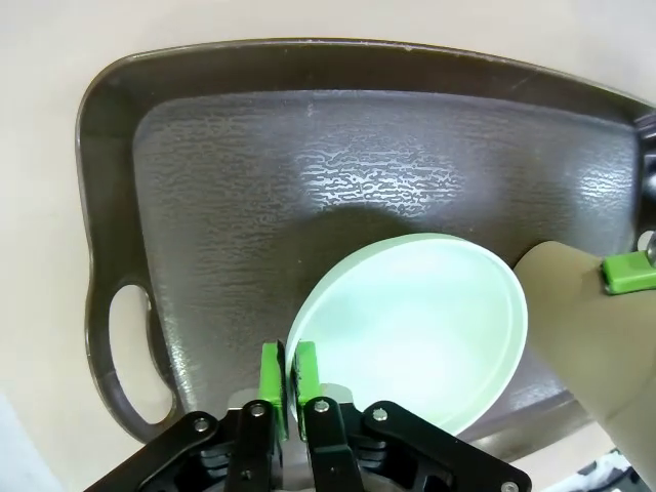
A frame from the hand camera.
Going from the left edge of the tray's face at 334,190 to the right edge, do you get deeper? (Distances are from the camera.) Yes.
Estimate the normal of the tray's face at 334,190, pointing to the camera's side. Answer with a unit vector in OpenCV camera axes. x=0.19, y=0.28, z=-0.94
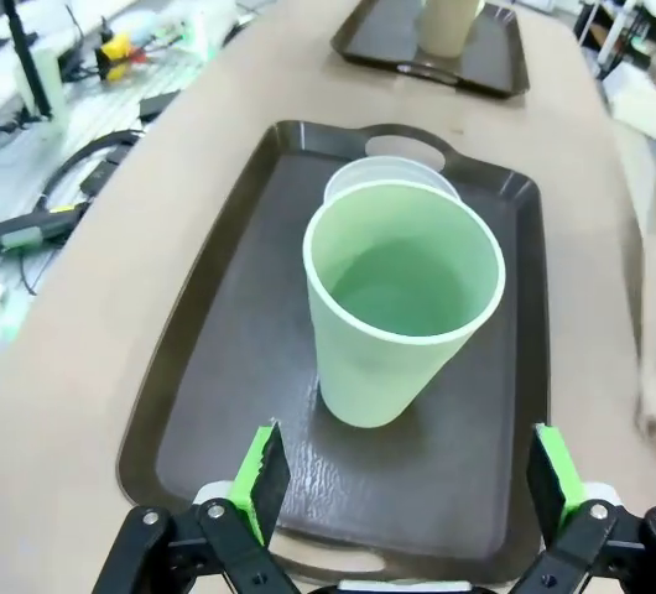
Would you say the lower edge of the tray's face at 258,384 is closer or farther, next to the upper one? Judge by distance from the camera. Closer.
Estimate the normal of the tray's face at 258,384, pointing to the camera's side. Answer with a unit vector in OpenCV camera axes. x=0.04, y=-0.54, z=-0.84
